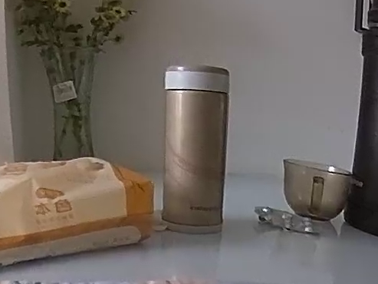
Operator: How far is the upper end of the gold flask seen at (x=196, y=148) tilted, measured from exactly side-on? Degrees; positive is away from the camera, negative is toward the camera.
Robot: -3
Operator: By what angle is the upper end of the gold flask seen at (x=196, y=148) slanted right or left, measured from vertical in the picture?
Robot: 3 deg right
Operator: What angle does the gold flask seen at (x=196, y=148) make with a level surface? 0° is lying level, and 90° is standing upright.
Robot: 88 deg
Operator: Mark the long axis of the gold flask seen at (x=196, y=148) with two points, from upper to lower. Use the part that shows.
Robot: (x=200, y=65) and (x=190, y=232)
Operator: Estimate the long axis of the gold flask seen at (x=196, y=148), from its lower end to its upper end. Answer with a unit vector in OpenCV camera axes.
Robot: [0.06, -1.00, -0.04]
